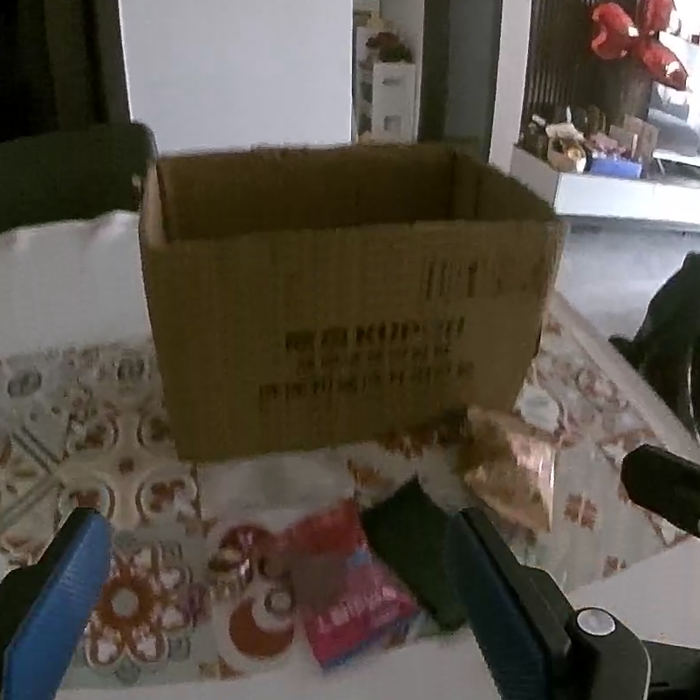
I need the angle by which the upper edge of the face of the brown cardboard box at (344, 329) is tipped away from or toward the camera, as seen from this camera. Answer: toward the camera by 37 degrees
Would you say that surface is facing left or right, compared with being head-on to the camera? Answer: right
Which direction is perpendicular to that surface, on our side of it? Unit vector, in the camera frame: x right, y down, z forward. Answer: x=0.25, y=0.61, z=-0.75
